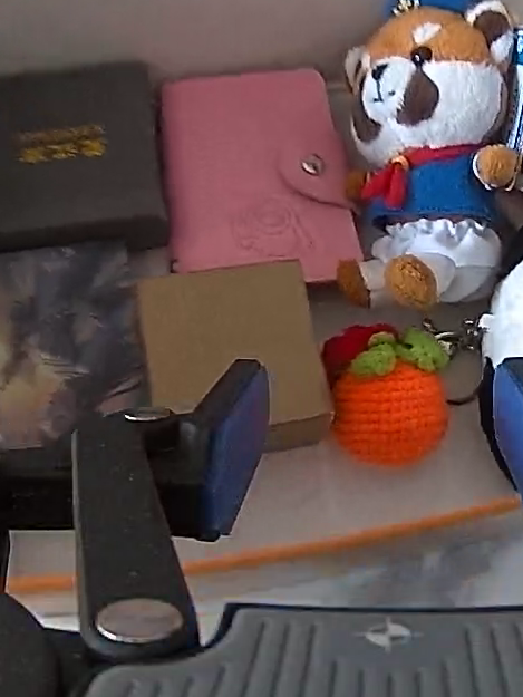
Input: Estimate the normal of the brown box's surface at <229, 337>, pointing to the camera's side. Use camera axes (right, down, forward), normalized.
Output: [0.04, -0.35, -0.94]
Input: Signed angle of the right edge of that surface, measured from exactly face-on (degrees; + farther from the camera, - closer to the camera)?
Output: 0
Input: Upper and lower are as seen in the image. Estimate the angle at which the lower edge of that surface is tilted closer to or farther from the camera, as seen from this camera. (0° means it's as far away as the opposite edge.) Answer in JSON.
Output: {"direction": "closer", "degrees": 21}
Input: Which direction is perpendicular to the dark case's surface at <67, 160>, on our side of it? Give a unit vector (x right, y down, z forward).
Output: [0.06, -0.32, -0.94]
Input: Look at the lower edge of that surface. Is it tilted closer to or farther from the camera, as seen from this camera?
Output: Closer
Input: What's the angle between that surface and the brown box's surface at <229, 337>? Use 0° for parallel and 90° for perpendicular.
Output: 2 degrees
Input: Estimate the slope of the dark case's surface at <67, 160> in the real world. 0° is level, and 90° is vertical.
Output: 2 degrees
